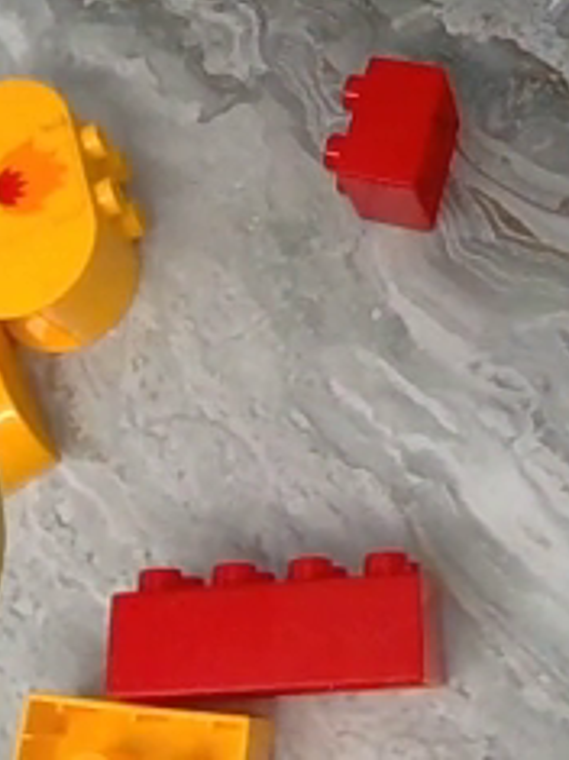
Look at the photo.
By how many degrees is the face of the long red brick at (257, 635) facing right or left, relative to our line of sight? 16° left
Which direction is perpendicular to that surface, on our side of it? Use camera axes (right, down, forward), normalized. [-0.25, -0.23, -0.94]
